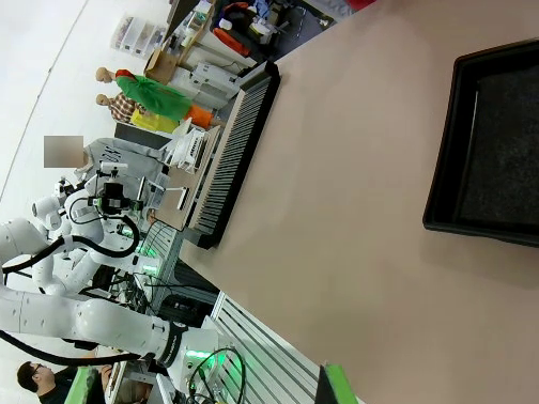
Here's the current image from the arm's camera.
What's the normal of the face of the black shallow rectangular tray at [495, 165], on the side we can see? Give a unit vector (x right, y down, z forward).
x=-0.85, y=-0.38, z=-0.37
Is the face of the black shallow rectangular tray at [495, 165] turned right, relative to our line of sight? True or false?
False.
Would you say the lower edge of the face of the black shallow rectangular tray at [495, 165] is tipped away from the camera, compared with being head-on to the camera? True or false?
False.
